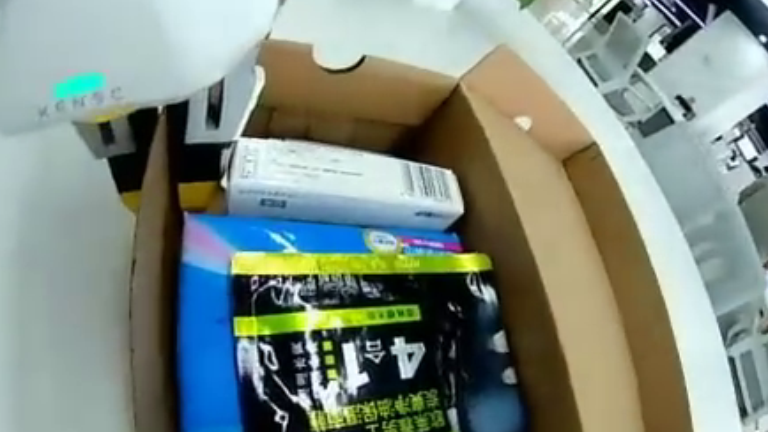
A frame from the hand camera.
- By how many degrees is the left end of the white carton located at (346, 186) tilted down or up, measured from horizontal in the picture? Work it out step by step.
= Ends: left (227, 174); right (464, 205)
Result: up by 8 degrees
